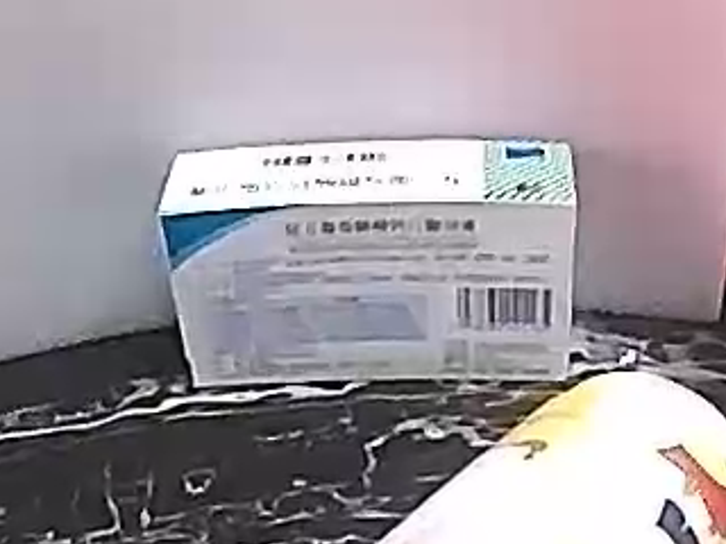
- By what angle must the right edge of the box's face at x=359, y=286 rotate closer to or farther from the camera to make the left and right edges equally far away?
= turn it farther from the camera by 3 degrees
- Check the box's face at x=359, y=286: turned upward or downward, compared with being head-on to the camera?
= down
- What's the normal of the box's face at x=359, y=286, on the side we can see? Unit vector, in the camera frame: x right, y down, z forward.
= [-0.04, 0.54, -0.84]
